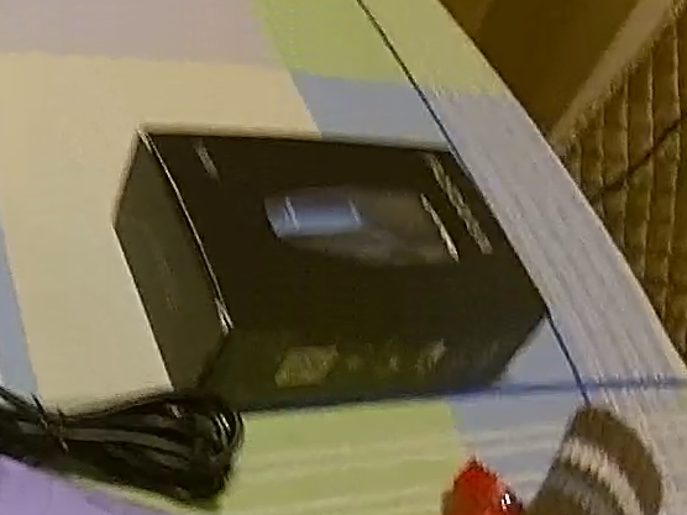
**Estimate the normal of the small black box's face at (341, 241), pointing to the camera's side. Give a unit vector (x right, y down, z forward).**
[0.44, -0.63, -0.64]

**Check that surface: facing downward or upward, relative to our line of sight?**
up

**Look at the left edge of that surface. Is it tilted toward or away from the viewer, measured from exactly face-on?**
toward

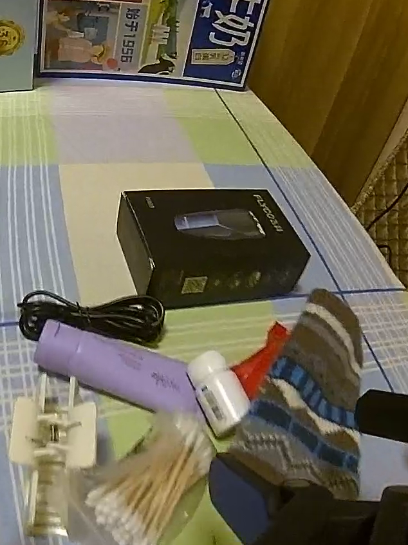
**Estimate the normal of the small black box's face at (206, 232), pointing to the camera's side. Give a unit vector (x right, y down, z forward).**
[0.28, -0.65, -0.71]

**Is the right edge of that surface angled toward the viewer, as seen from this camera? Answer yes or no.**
no

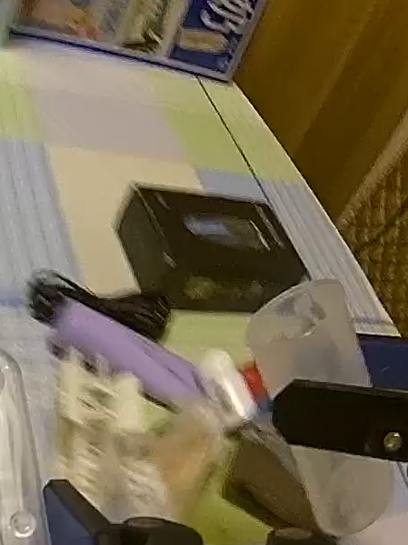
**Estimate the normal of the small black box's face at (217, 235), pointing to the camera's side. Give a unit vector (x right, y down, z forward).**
[0.46, -0.66, -0.59]

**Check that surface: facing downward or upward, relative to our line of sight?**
up

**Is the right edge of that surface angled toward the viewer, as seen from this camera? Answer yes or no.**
no

